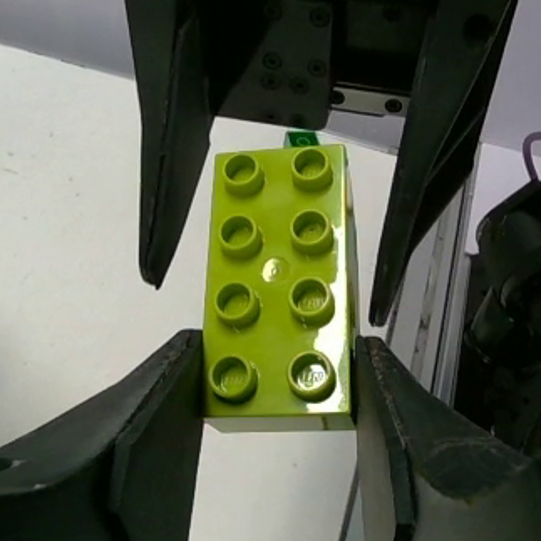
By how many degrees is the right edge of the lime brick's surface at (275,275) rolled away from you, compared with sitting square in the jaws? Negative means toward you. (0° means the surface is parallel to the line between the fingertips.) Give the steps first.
Normal (right, down, forward): x=-0.15, y=-0.42, z=-0.90
Line between the fingertips: x=1.00, y=0.00, z=-0.06
Result: -6
